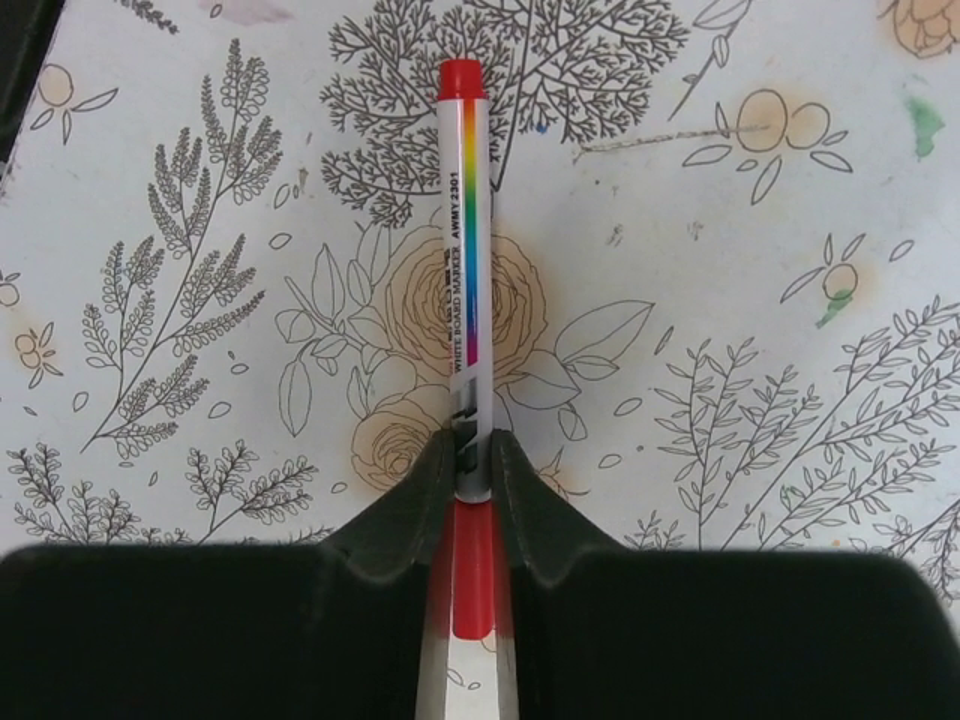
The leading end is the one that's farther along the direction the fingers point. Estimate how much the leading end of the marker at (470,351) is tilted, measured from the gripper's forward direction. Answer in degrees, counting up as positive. 56
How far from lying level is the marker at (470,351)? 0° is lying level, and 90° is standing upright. 1 degree
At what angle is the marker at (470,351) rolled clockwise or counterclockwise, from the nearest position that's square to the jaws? 1 degree counterclockwise
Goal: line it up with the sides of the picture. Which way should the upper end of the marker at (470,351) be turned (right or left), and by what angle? turn it 1 degree right
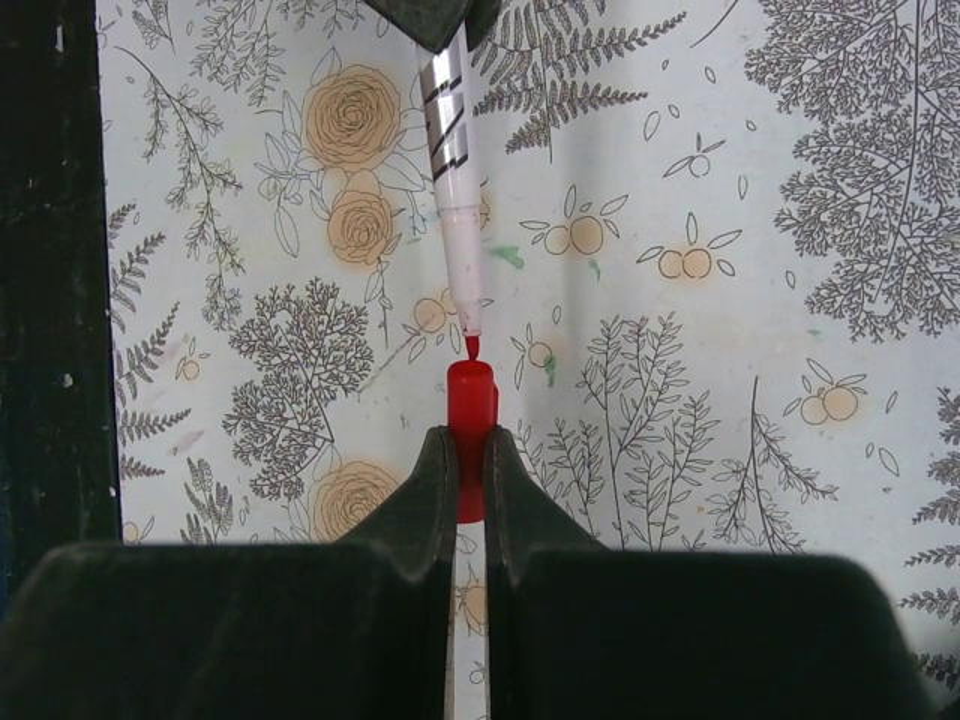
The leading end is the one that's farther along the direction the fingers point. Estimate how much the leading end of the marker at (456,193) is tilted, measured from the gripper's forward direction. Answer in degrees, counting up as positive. 63
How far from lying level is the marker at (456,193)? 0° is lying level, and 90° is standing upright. 24 degrees
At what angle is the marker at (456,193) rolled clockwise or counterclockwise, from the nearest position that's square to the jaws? 7 degrees counterclockwise
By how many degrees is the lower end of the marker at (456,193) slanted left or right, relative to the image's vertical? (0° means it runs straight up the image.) 7 degrees right
